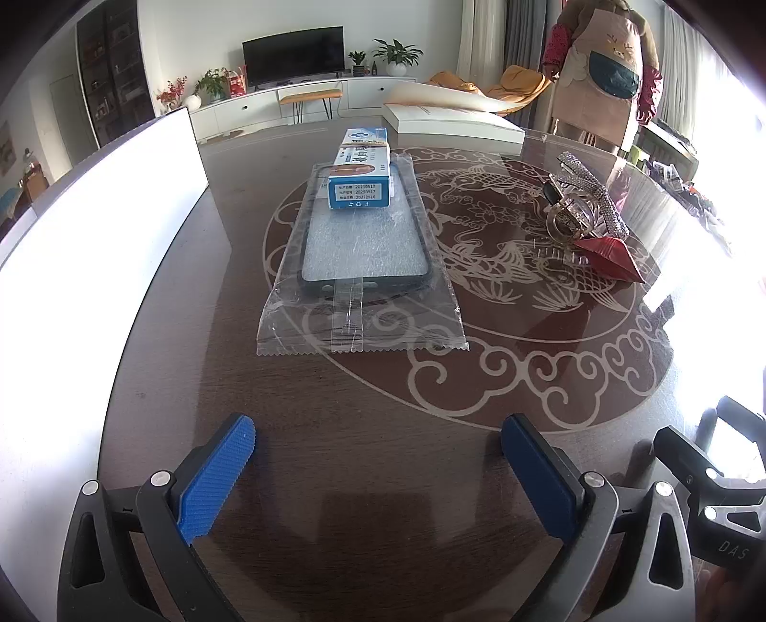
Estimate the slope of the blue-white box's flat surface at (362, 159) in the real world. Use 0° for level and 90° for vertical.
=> 1°
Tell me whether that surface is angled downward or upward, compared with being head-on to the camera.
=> upward
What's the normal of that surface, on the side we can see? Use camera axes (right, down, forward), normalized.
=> (0.00, -0.64, -0.77)
